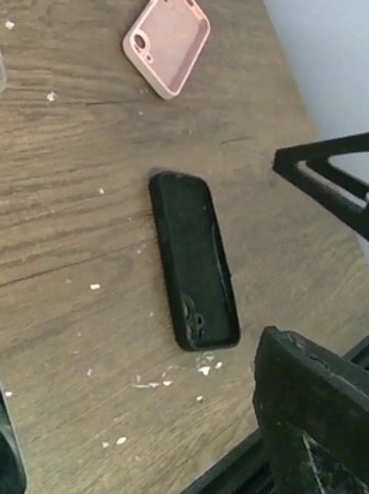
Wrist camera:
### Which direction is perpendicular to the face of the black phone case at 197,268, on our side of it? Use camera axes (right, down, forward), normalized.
[0.78, -0.21, -0.59]

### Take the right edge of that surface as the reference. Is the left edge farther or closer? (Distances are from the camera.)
Closer.

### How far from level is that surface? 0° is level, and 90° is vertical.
1 degree.

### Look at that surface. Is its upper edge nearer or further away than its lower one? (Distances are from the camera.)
Further away.

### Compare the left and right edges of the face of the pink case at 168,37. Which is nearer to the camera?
Left.

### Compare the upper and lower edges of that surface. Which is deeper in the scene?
Upper.

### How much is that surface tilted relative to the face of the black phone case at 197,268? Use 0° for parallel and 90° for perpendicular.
1 degree.

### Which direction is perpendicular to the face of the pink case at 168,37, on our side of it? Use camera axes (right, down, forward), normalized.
[0.77, -0.20, -0.61]

